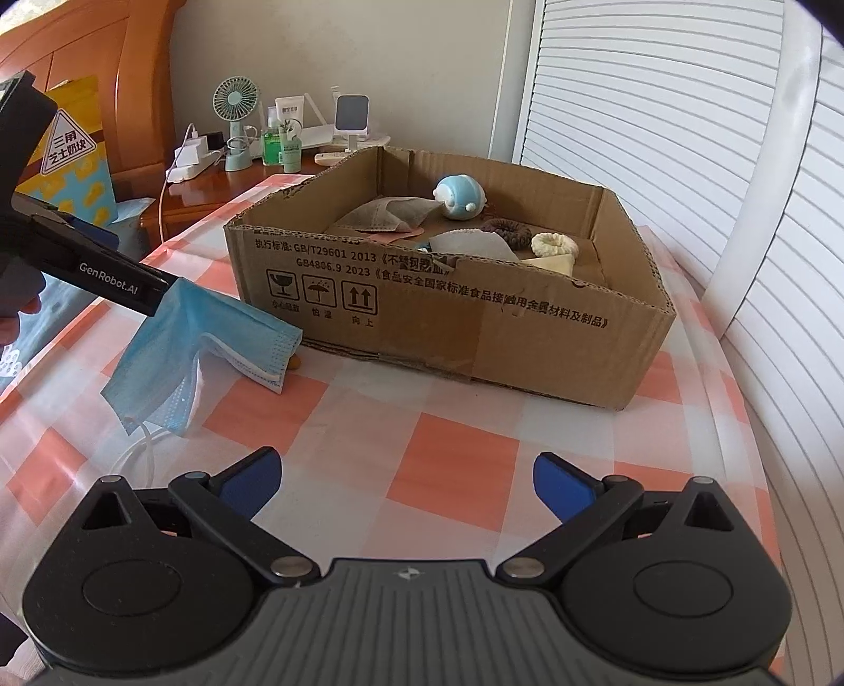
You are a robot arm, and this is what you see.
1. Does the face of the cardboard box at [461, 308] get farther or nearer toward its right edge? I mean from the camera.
nearer
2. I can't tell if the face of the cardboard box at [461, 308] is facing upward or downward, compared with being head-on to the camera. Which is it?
downward
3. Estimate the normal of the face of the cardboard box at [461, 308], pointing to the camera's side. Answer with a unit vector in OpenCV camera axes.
(-0.25, 0.61, -0.75)
